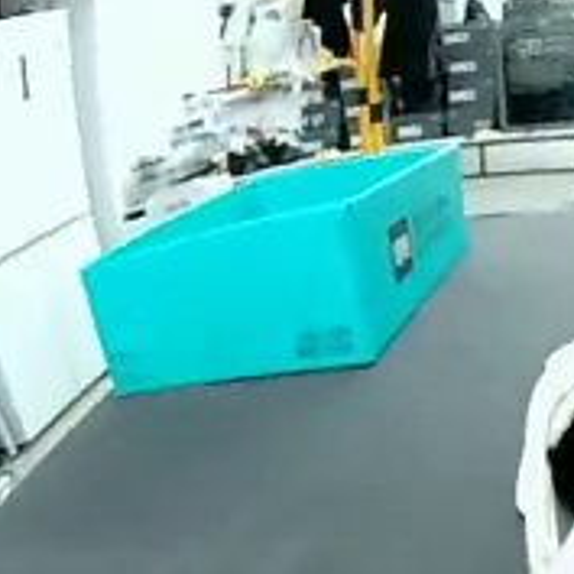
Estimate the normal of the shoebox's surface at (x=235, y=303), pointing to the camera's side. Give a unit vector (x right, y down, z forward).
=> x=-0.42, y=0.33, z=-0.85
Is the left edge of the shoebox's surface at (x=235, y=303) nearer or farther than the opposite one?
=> Farther
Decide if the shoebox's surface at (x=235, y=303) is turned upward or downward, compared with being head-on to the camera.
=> Down
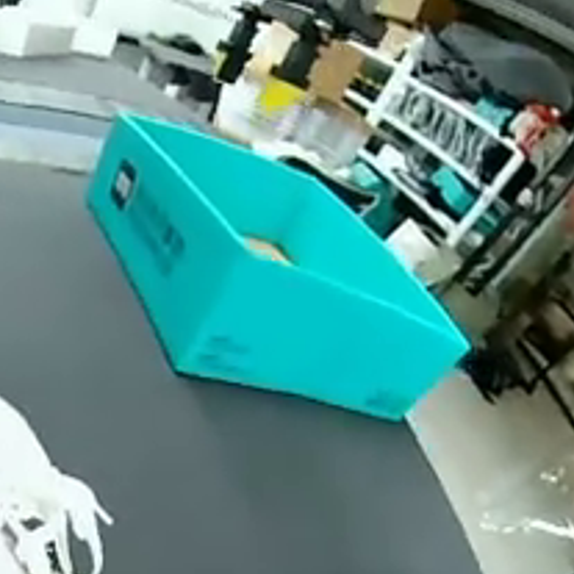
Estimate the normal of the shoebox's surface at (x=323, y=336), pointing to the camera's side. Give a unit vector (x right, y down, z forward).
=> x=0.38, y=0.59, z=-0.71
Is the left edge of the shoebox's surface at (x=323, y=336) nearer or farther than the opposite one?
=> Nearer
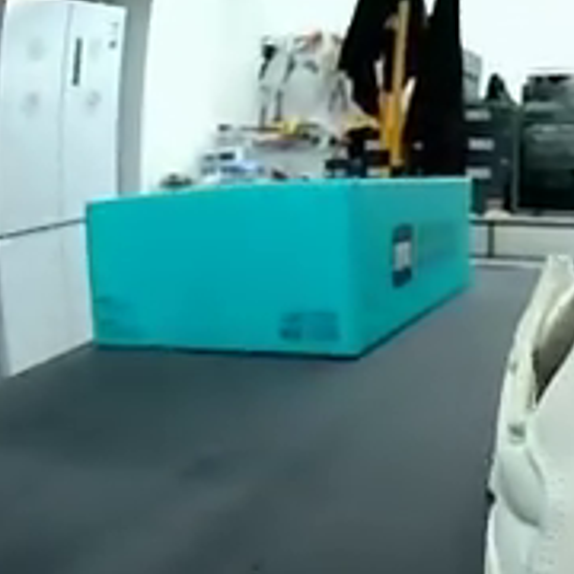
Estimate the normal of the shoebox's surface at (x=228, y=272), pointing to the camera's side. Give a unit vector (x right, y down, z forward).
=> x=-0.48, y=0.17, z=-0.86
